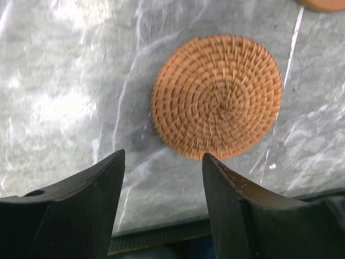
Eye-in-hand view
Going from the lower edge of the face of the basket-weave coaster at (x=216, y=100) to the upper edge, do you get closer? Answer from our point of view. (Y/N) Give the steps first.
Normal (right, down, forward): [0.14, 0.42, -0.90]
Result: Y
